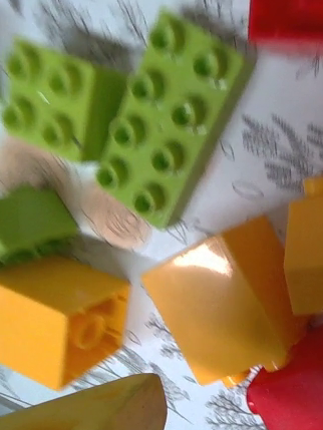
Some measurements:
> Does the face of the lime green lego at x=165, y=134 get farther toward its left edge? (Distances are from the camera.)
Yes.
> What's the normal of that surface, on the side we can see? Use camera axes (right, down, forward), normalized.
[-0.56, 0.17, -0.81]
